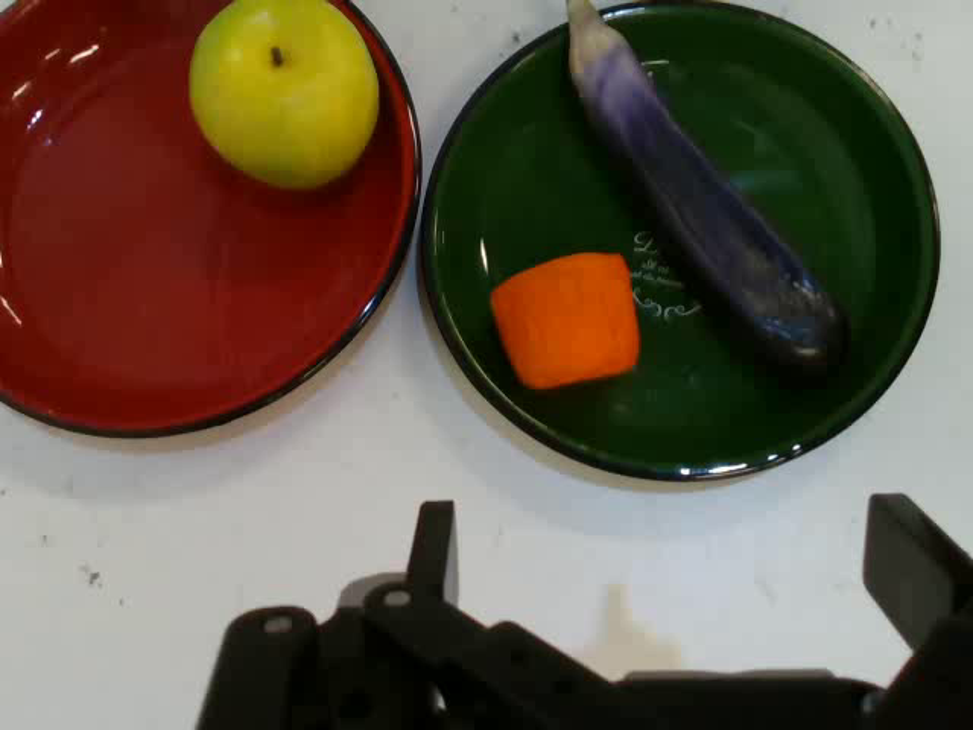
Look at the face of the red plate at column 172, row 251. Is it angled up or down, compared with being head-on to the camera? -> Up.
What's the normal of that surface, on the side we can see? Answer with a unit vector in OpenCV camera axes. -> x=-0.06, y=-0.23, z=-0.97
